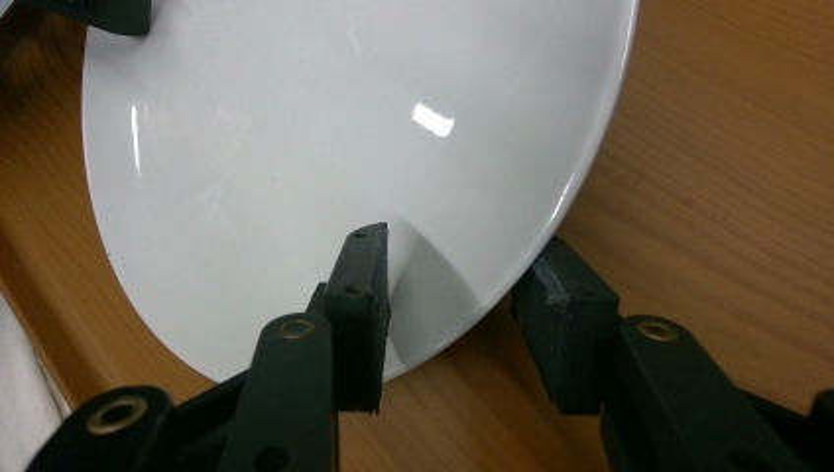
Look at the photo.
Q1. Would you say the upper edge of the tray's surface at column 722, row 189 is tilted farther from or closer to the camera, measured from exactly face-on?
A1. farther from the camera

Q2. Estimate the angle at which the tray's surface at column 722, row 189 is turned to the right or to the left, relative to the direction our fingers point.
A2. 18° to the left

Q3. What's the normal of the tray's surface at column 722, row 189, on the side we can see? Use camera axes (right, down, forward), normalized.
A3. (-0.27, -0.22, -0.94)

